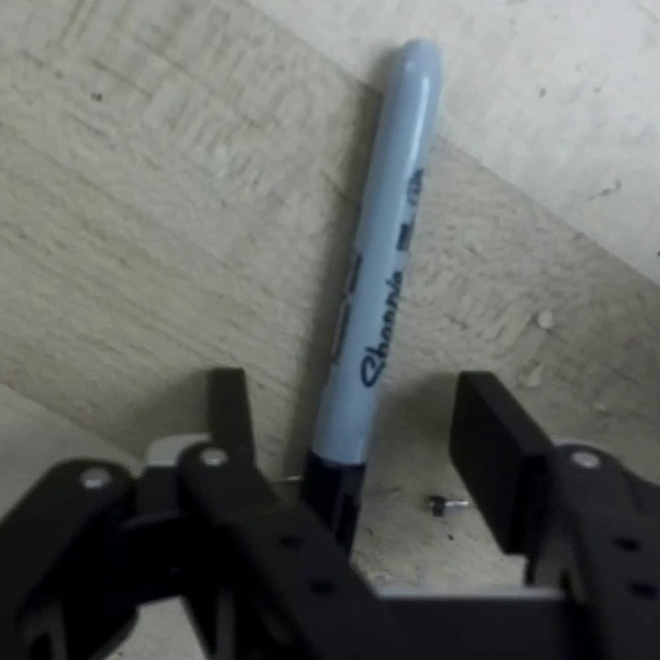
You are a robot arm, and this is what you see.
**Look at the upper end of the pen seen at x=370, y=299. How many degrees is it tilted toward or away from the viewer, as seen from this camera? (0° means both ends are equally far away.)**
6° toward the viewer

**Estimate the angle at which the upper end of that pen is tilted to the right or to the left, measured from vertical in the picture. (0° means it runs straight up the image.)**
11° to the right

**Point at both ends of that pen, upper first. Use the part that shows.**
x=423, y=39 and x=321, y=543

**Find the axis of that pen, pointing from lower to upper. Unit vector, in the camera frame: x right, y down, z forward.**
(0.18, -0.97, -0.15)

